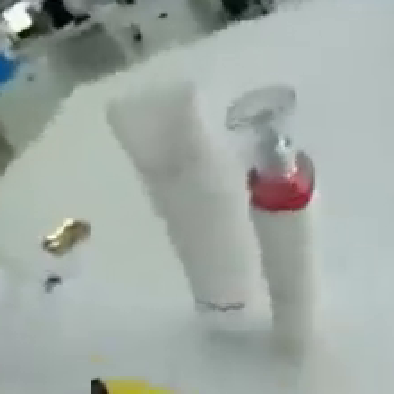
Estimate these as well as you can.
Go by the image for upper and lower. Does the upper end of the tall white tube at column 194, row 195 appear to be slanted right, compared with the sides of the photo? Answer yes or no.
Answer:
No
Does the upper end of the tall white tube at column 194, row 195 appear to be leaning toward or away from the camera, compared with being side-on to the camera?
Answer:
Toward the camera
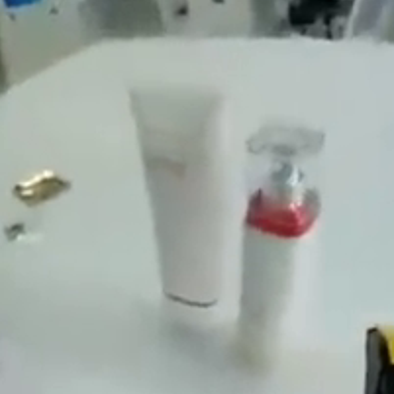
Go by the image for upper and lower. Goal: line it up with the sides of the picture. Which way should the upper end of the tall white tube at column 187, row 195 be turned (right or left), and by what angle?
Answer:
Turn it 4° right
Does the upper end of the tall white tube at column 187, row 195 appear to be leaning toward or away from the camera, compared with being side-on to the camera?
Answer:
Toward the camera
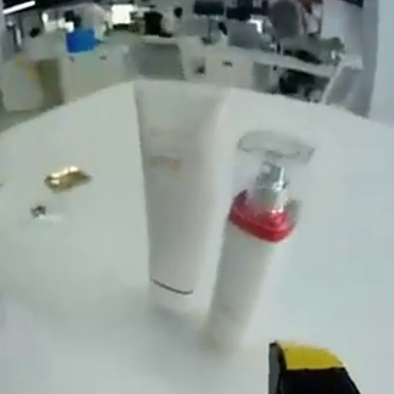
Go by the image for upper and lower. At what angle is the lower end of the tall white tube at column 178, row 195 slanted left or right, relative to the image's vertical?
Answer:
3° left
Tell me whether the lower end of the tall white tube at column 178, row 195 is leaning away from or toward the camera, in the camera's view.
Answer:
Away from the camera
